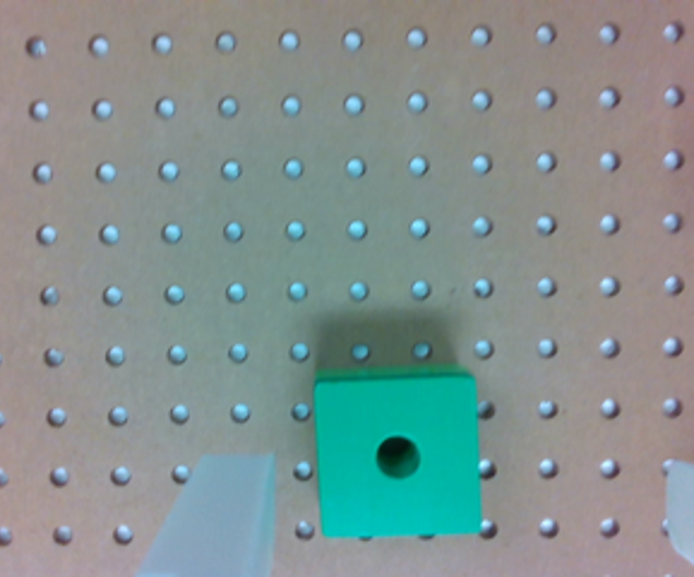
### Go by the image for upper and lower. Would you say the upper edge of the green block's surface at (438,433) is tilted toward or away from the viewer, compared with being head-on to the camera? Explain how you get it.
Normal (right, down, forward): [0.04, 0.08, -1.00]
Result: toward

